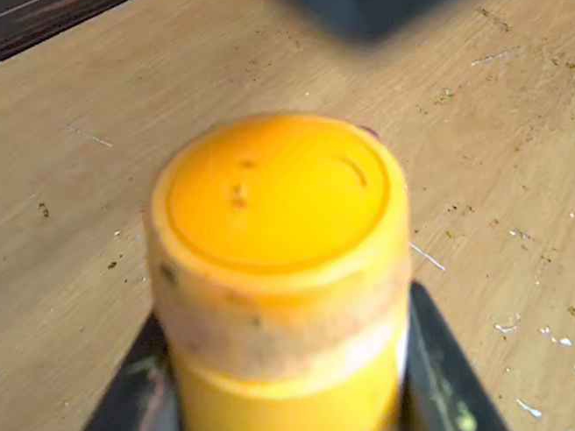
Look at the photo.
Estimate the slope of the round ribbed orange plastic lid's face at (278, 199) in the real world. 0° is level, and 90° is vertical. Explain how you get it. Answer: Normal (right, down, forward): [-0.03, -0.63, -0.78]
Up: [0.00, -0.66, -0.75]
Result: 3 degrees
